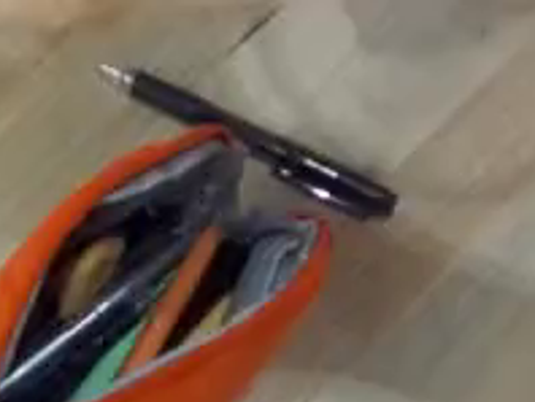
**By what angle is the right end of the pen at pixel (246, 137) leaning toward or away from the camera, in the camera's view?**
Toward by 3 degrees.

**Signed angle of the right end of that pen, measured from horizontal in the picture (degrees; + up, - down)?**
-28

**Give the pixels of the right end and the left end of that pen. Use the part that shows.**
(391, 213) and (103, 61)

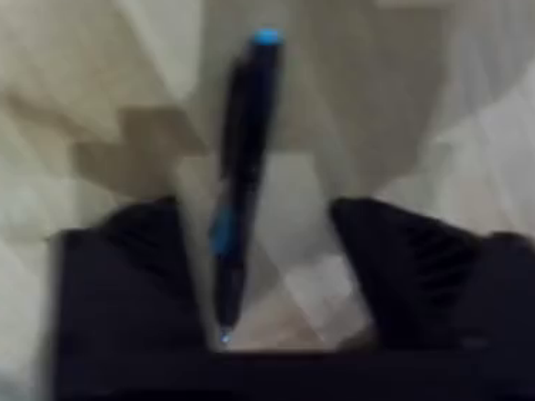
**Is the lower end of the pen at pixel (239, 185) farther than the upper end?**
Yes.

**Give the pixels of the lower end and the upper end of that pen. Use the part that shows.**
(219, 342) and (259, 28)

